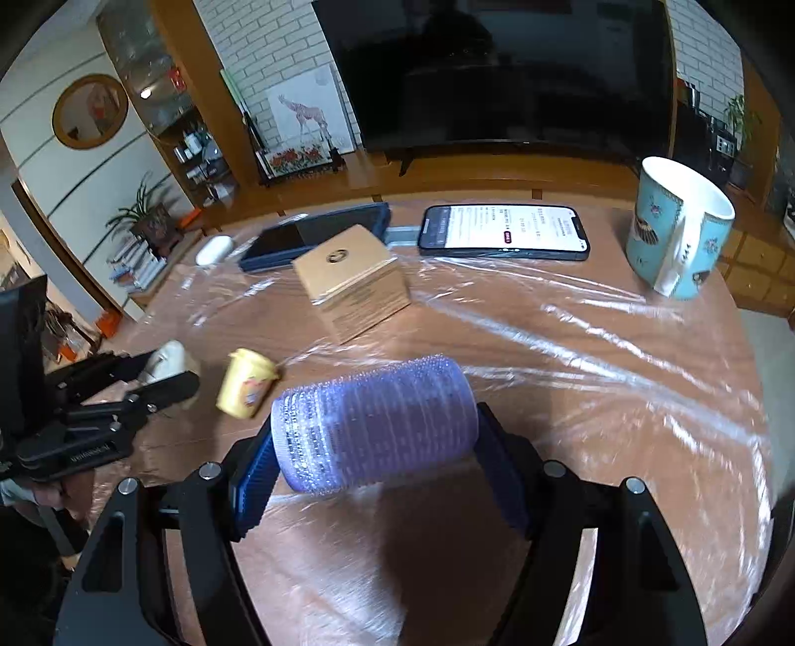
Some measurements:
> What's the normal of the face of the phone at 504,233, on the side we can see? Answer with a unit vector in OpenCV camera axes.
x=-0.23, y=-0.60, z=-0.77
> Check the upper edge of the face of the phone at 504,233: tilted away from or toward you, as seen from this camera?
Away
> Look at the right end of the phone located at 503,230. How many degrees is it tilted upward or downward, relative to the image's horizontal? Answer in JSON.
{"direction": "none", "degrees": 0}
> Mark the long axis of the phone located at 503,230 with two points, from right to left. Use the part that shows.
589,234 and 416,233
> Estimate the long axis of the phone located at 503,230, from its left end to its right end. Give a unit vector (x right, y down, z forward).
x=0.95, y=0.02, z=-0.30
